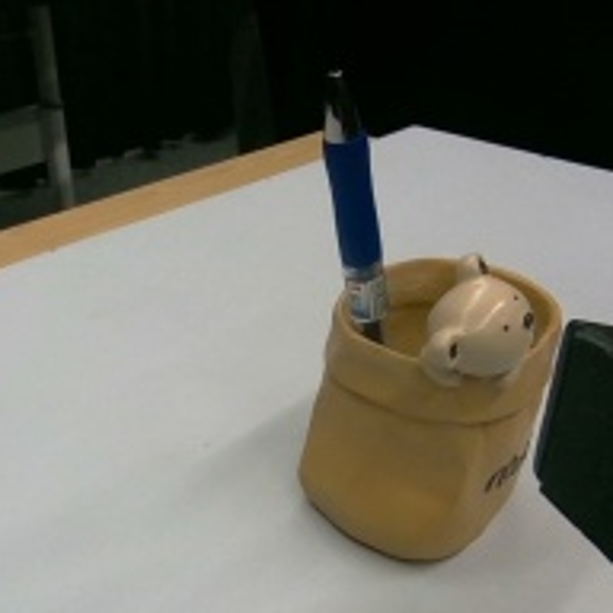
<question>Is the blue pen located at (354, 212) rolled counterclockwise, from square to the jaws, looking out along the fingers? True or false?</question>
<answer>True.</answer>
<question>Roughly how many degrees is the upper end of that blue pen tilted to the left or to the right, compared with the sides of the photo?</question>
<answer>8 degrees left.</answer>
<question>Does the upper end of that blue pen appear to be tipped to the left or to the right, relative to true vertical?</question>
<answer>Left.</answer>
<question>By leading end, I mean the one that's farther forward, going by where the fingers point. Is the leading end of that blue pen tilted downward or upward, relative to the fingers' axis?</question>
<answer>Down.</answer>
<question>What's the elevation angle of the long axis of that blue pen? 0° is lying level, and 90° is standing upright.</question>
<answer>74 degrees.</answer>
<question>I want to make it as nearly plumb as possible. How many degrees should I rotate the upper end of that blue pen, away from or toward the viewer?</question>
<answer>Turn it 9 degrees away from the viewer.</answer>
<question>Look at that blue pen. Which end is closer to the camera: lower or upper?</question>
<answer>Upper.</answer>
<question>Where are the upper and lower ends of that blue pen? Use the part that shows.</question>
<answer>(334, 71) and (374, 344)</answer>
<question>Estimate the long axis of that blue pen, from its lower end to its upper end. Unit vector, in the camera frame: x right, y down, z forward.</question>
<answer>x=-0.17, y=-0.79, z=-0.59</answer>
